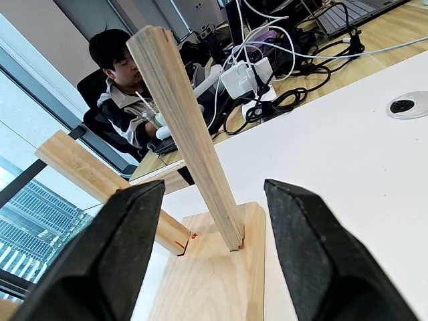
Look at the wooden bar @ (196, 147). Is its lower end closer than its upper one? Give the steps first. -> Ends: lower (239, 248); upper (145, 27)
Axis, upper to lower (right, down, forward): [0.33, 0.84, 0.43]
Result: No.
